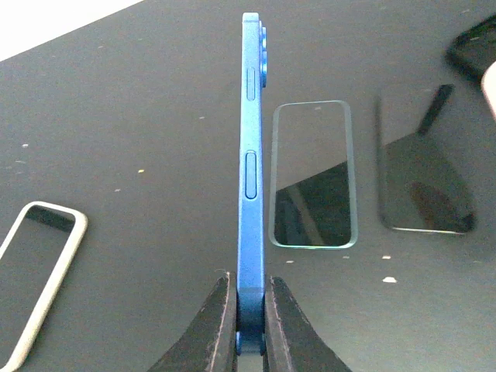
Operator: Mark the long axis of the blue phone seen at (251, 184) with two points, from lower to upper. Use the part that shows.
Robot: (250, 353) and (252, 13)
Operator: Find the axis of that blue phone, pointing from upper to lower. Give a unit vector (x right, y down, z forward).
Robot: (-0.01, 0.90, -0.44)
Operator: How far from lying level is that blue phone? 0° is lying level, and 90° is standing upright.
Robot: 2 degrees
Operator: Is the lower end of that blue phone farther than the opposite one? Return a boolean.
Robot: false
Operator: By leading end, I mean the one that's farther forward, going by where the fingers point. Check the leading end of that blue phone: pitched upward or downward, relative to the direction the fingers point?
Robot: up
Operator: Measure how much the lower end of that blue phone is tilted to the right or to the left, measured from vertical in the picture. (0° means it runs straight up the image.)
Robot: 0 degrees
